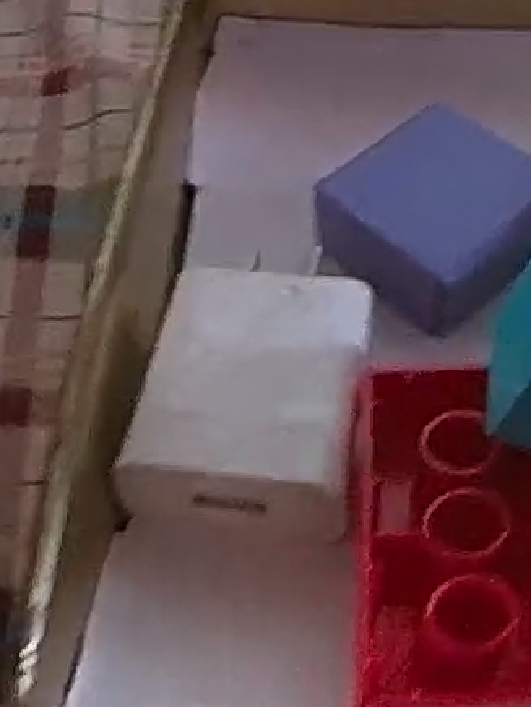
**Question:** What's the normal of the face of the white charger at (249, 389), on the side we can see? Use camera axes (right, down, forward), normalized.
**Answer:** (-0.06, -0.60, -0.80)

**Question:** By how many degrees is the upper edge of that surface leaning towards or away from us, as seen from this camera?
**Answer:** 35° away from us

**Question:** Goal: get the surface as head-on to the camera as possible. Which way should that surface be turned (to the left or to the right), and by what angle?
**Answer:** turn it 5° to the right

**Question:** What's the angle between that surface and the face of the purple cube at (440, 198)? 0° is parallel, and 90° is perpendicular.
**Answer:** 4°

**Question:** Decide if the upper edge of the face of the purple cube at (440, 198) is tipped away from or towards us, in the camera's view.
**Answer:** away from us

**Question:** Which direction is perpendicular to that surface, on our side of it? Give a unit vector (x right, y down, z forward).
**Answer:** (-0.04, -0.54, -0.84)

